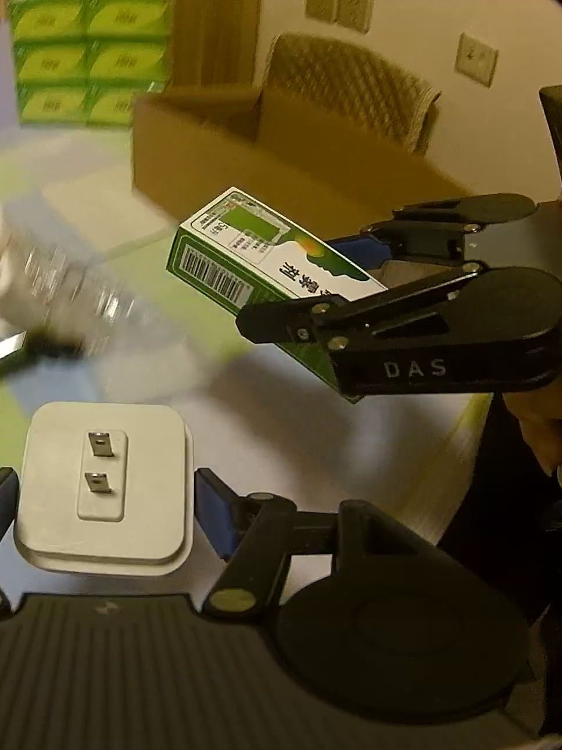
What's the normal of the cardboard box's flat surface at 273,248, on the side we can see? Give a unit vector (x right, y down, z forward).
(0.39, -0.48, -0.78)
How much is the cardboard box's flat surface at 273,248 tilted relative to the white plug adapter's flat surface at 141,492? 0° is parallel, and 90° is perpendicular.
9 degrees
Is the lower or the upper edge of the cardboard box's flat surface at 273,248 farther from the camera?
upper
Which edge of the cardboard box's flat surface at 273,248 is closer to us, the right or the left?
left
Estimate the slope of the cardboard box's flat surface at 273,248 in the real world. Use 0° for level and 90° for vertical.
10 degrees
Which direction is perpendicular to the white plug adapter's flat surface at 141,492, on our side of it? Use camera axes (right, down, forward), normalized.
(0.27, -0.58, -0.77)
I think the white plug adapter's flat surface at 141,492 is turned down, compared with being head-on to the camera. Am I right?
no
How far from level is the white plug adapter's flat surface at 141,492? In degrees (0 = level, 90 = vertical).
3 degrees
